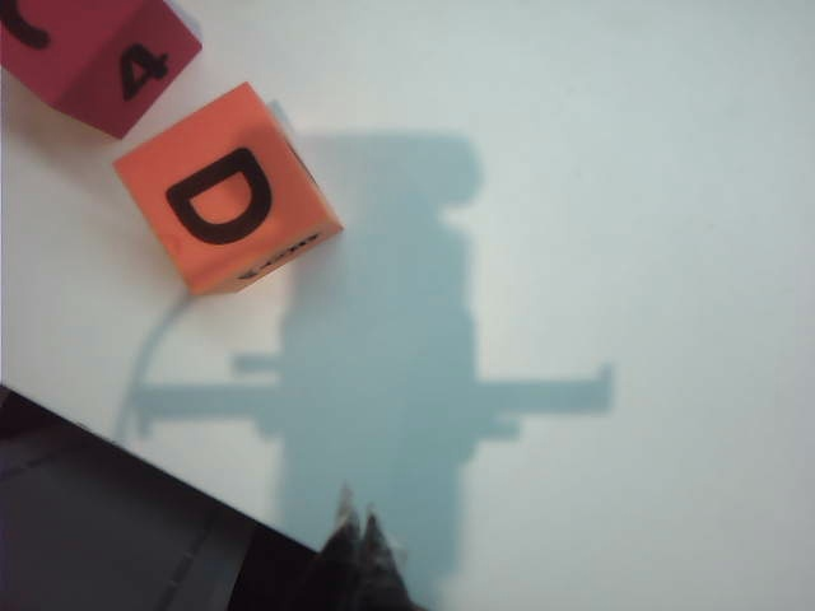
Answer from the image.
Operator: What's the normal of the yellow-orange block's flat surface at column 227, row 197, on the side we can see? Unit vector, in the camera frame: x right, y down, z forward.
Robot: (0.03, 0.03, -1.00)
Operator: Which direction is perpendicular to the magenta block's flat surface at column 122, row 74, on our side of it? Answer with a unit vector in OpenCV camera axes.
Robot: (0.75, 0.66, 0.06)
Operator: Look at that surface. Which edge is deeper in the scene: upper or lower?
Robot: Lower
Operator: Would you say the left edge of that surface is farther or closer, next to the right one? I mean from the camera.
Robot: Closer
